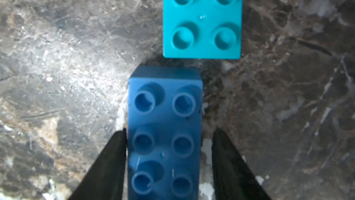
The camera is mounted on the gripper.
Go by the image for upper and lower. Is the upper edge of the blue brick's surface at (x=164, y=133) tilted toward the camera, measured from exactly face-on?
Yes
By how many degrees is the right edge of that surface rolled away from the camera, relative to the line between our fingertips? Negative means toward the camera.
-1
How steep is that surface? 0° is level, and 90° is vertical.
4°
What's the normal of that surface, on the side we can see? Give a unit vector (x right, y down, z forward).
(0.03, 0.34, -0.94)
